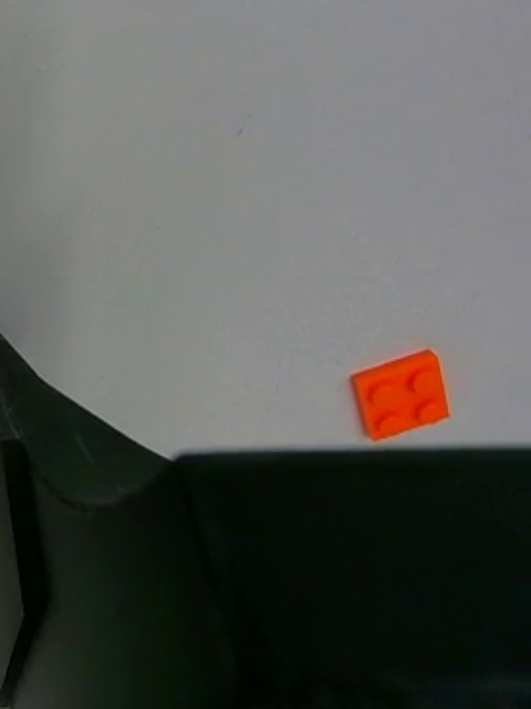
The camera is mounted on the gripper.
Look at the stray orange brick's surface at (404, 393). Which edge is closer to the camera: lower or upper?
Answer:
The upper edge.
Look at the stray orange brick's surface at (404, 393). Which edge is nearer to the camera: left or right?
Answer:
The left edge.
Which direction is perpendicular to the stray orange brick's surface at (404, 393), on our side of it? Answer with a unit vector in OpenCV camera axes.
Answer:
(0.35, 0.49, -0.80)
